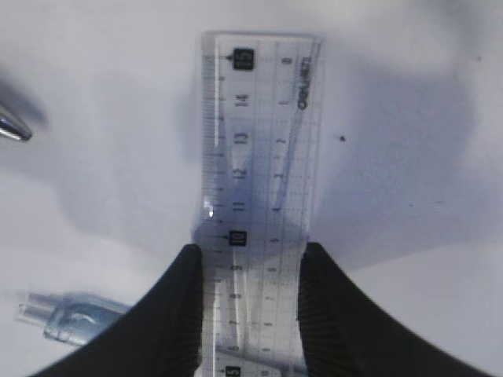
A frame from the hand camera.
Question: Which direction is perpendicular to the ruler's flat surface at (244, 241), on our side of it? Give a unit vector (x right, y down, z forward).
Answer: [0.01, 0.46, -0.89]

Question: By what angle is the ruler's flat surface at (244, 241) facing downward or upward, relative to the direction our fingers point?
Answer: Down by 1°.

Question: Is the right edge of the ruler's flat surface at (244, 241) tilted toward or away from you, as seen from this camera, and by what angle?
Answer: Toward by 1°.

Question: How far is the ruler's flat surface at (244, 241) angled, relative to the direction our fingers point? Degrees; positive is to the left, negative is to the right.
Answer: 1

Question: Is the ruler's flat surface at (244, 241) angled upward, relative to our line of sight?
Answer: No.

